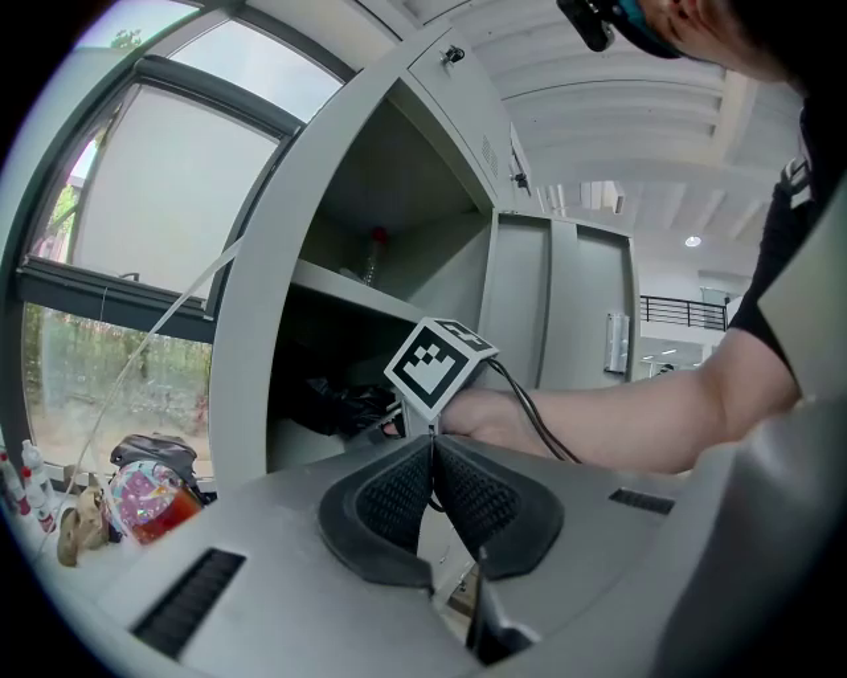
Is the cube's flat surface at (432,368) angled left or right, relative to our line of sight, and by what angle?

Left by 19 degrees

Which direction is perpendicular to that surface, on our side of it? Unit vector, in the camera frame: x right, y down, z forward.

(-0.37, -0.25, -0.90)

